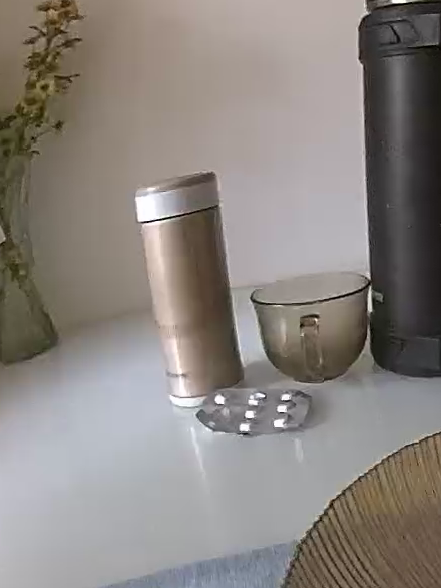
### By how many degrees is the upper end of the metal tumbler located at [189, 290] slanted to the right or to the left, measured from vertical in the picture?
9 degrees left.

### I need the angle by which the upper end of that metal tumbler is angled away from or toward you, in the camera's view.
12 degrees toward.

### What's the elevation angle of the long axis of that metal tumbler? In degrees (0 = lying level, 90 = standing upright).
89 degrees.

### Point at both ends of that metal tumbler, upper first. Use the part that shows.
[174, 177] and [209, 403]

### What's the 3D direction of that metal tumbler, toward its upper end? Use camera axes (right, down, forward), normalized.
(-0.17, -0.96, -0.22)

